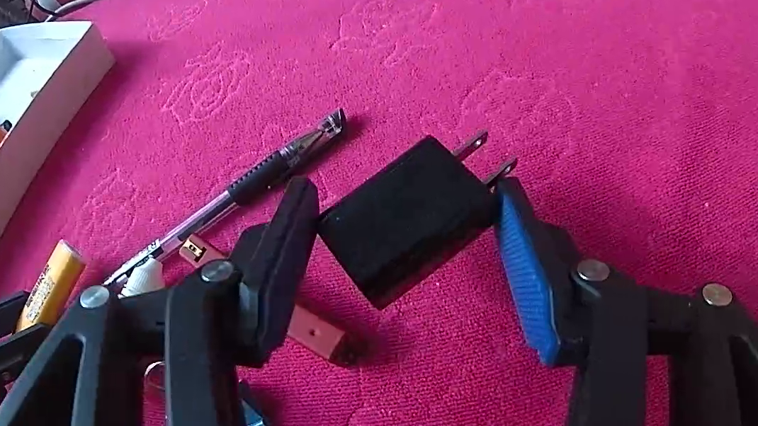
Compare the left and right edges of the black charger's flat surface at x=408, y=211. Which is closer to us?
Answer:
Right.
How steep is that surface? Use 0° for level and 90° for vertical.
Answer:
4 deg.
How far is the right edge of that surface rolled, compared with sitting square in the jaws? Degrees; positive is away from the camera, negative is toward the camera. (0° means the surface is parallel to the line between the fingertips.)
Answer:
-11
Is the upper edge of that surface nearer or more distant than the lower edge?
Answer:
More distant.
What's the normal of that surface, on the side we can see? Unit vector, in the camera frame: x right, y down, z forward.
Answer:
[-0.24, -0.40, -0.88]
